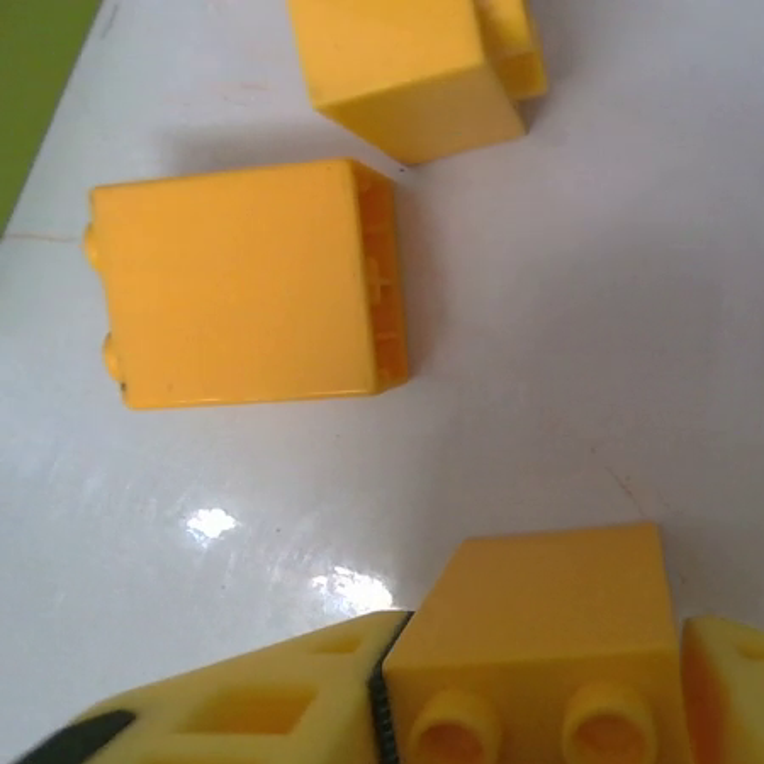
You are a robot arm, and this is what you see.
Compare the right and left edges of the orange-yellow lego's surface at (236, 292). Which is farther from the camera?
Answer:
Left.
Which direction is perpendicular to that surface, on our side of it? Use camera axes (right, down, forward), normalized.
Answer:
(-0.34, 0.12, -0.93)
